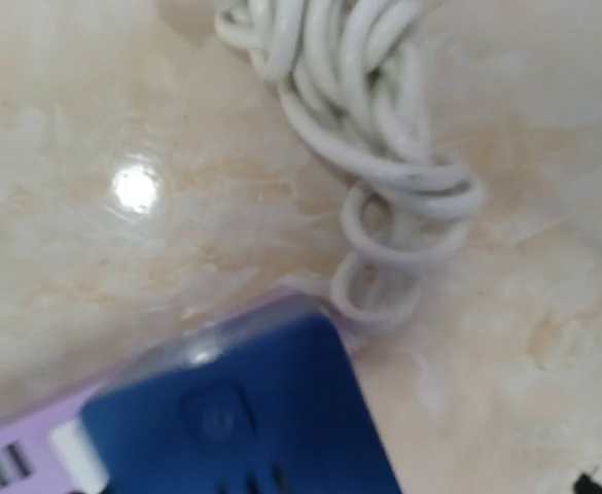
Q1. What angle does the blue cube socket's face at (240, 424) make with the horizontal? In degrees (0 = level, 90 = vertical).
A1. 2 deg

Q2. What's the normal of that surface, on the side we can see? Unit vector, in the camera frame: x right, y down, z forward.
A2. [0.07, 0.01, -1.00]

